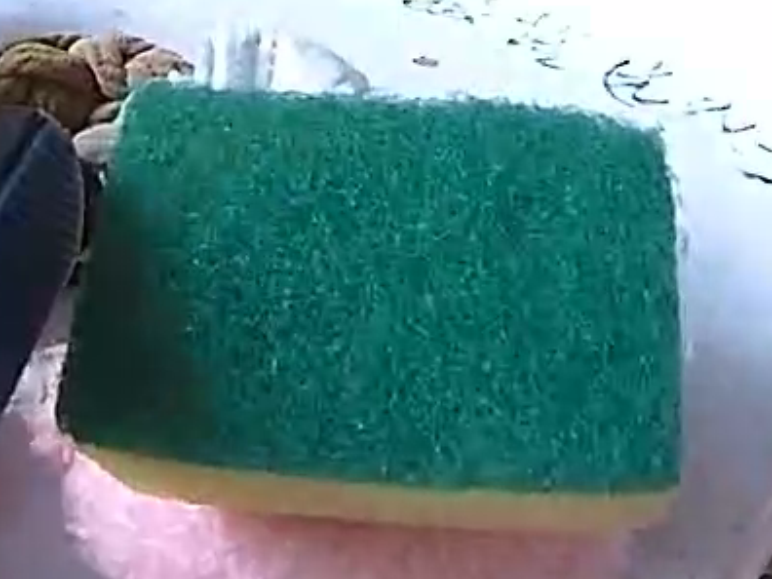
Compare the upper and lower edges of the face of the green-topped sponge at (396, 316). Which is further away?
the upper edge
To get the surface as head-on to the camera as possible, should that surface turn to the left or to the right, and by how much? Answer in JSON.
{"turn": "right", "degrees": 1}
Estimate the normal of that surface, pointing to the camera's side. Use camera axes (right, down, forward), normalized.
x=-0.02, y=-0.32, z=-0.95
